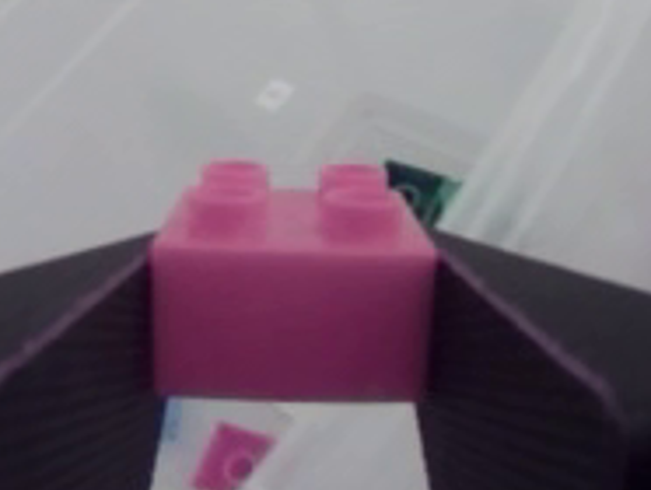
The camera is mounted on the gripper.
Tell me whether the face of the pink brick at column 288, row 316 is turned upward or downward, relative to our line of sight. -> down
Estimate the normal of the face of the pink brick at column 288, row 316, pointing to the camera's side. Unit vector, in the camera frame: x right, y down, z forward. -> x=0.02, y=0.28, z=-0.96
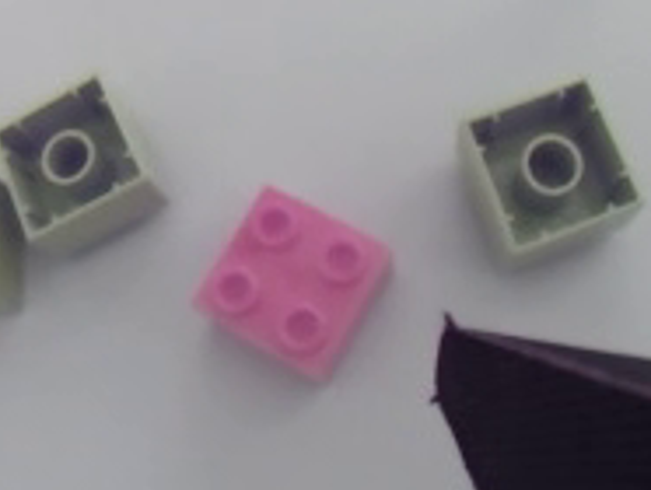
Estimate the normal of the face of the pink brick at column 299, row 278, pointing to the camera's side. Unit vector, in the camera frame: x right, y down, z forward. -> x=-0.07, y=-0.26, z=-0.96
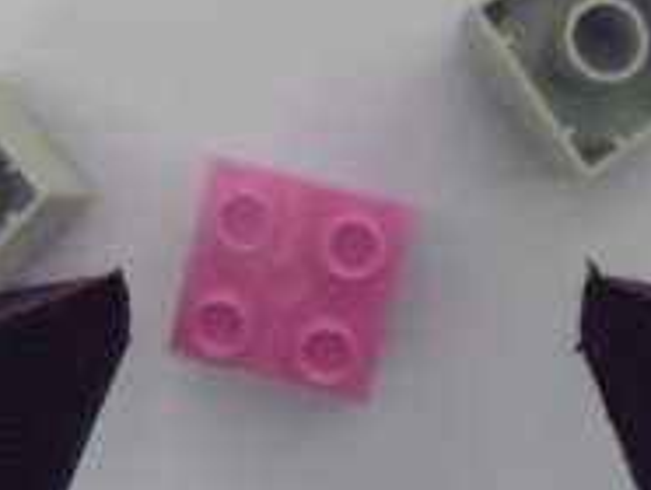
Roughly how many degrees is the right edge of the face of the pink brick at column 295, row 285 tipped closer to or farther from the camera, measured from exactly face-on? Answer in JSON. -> {"direction": "closer", "degrees": 4}
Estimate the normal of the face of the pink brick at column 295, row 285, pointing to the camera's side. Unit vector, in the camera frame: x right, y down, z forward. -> x=-0.03, y=0.06, z=-1.00
